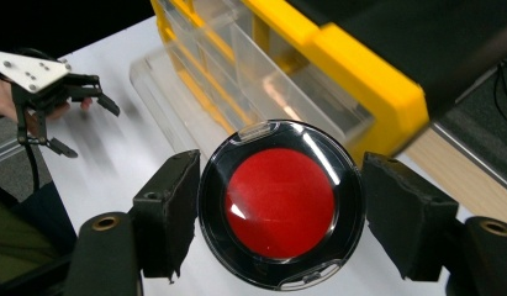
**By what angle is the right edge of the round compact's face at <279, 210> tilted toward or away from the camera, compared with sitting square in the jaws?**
0 degrees

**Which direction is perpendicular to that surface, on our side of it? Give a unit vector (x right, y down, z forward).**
(0.00, -0.19, -0.98)

